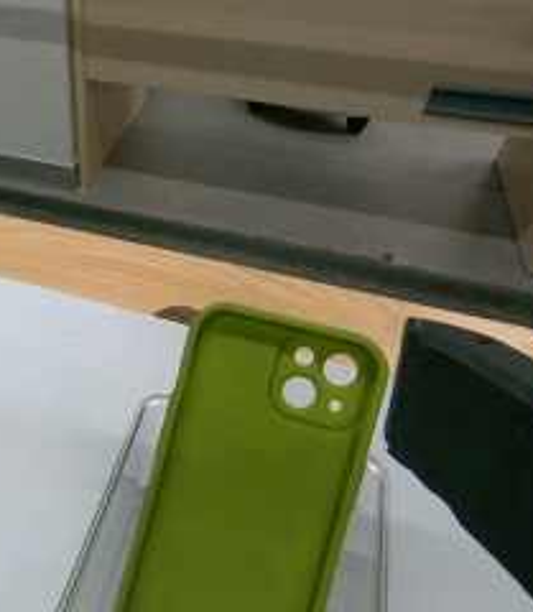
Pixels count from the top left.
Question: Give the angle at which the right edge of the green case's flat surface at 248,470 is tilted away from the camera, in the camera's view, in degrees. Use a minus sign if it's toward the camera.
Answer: 3

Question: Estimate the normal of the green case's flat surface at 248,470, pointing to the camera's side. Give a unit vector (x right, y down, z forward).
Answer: x=0.09, y=-0.10, z=-0.99

